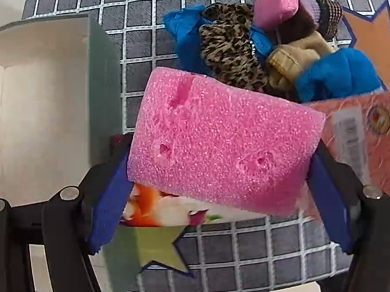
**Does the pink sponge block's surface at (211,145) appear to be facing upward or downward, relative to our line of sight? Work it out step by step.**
Normal (right, down, forward): [-0.02, 0.17, -0.98]
Result: down

